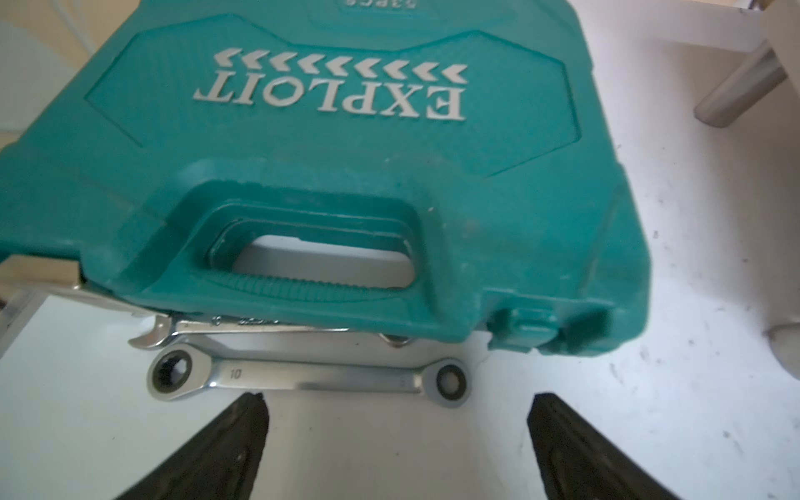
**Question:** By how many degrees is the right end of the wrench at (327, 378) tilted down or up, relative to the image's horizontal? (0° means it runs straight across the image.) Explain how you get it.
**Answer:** Ends: right (471, 385); left (149, 368)
Result: 3 degrees down

